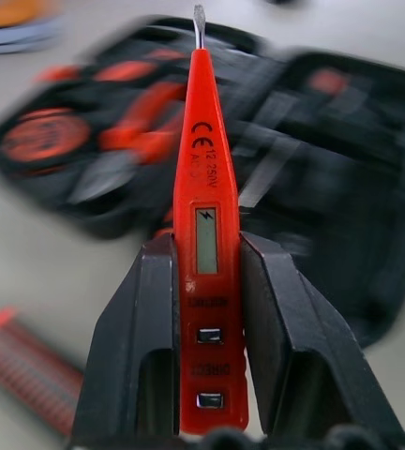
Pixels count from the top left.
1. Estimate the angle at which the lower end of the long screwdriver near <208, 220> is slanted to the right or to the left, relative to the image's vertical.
2° right
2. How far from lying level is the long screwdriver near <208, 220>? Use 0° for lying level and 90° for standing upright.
20°
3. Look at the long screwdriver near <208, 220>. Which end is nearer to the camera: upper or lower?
Lower
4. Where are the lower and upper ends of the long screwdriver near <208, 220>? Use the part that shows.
<217, 433> and <198, 5>
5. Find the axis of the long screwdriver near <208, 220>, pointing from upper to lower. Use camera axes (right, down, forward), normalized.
(0.04, 0.97, -0.26)
